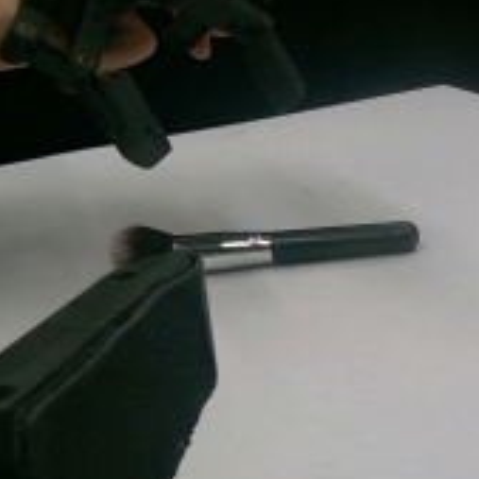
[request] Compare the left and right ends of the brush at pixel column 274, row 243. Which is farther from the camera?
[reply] left
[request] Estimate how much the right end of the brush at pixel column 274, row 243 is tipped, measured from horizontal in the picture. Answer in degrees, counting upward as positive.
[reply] 0
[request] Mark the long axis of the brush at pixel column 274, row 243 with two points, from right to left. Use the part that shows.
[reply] column 418, row 243 and column 111, row 244
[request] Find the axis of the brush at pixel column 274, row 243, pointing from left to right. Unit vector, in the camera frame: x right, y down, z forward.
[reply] (0.98, 0.00, -0.21)
